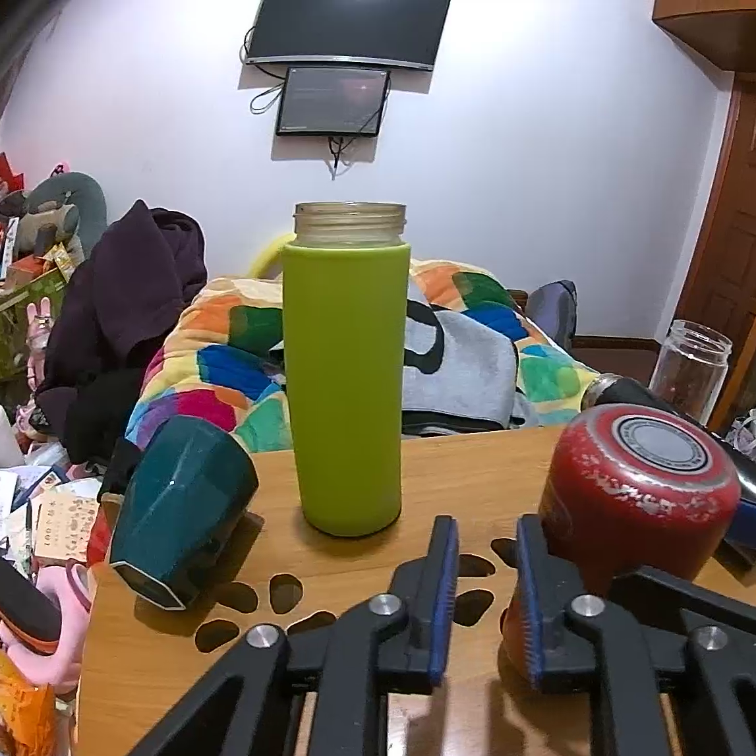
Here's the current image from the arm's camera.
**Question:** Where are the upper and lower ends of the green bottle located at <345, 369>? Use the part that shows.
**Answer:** <353, 202> and <353, 536>

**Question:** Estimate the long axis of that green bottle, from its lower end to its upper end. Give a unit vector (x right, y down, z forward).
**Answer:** [0.02, -0.91, -0.41]

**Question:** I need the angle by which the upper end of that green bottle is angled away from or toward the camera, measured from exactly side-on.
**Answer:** toward the camera by 28 degrees

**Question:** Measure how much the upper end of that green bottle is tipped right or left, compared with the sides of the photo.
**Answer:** 0 degrees

